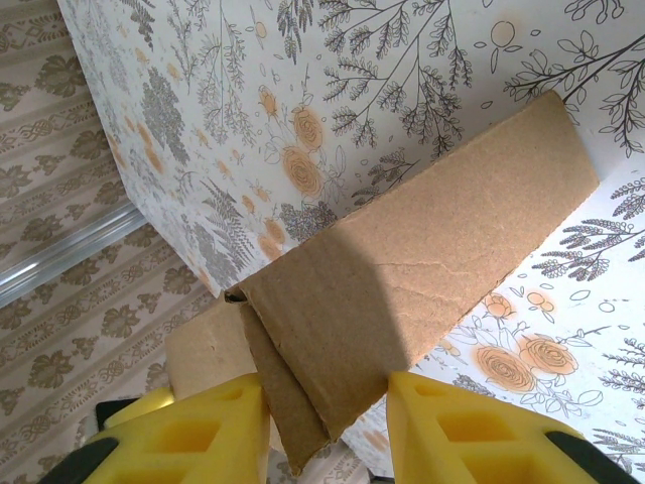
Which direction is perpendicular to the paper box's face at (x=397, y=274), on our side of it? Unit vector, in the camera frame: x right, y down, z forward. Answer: x=0.40, y=-0.19, z=-0.90
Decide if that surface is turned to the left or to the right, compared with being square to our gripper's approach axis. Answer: to the right
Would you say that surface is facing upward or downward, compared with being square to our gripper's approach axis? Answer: upward
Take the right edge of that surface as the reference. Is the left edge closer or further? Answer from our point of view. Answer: closer
